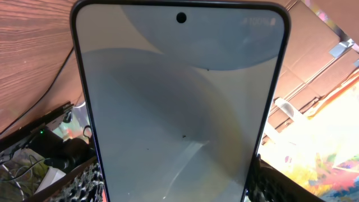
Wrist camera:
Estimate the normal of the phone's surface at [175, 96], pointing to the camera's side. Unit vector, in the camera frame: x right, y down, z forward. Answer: x=-0.01, y=0.41, z=-0.91
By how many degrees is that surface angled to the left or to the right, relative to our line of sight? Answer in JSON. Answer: {"direction": "left", "degrees": 1}
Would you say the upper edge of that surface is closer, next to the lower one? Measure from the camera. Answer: yes
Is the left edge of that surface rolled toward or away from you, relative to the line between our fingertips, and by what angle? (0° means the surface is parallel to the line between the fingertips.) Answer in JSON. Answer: {"direction": "none", "degrees": 0}
